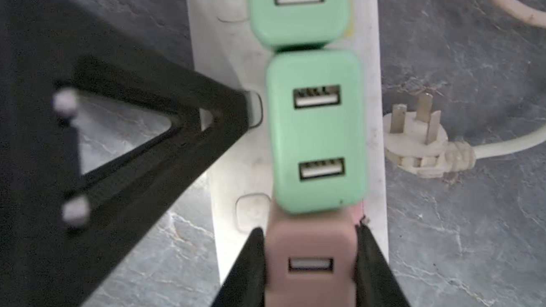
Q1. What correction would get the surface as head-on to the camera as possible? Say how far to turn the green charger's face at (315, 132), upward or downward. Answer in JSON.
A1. {"turn": "up", "degrees": 13}

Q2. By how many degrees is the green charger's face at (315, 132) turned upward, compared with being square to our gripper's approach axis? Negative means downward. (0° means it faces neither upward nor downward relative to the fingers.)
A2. 22

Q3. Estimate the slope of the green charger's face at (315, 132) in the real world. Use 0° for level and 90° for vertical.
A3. 2 deg

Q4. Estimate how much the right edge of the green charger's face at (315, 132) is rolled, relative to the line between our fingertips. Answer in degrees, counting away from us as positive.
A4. 6

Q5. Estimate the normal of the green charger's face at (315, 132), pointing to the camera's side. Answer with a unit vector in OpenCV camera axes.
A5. (0.00, 0.28, -0.96)

